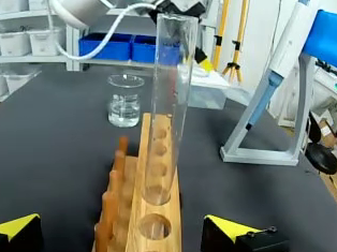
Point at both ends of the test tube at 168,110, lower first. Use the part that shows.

154,204 and 178,15

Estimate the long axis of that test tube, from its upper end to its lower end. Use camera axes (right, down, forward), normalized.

(-0.13, 0.90, 0.42)

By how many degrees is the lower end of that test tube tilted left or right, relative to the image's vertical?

7 deg left.

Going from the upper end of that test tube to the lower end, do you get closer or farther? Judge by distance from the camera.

Farther.

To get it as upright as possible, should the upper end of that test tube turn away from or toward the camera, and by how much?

Turn it 4 deg toward the camera.

